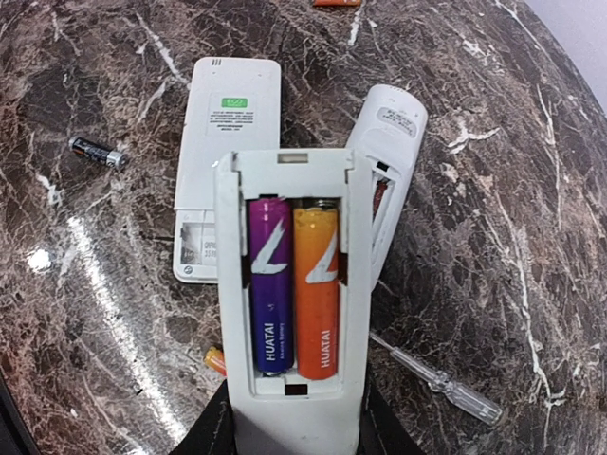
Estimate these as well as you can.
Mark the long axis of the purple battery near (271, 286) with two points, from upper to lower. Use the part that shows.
(268, 198) and (275, 374)
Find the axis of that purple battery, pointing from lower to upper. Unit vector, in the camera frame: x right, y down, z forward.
[-0.02, -1.00, -0.08]
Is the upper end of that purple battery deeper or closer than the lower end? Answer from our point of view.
closer
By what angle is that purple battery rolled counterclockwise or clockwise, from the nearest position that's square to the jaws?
CCW by 1 degree
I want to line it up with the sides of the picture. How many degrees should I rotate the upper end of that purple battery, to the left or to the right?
turn it right by 2 degrees
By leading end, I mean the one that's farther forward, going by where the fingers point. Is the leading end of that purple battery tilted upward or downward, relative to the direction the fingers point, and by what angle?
up by 69 degrees
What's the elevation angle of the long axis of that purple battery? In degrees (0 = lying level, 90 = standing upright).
18 degrees
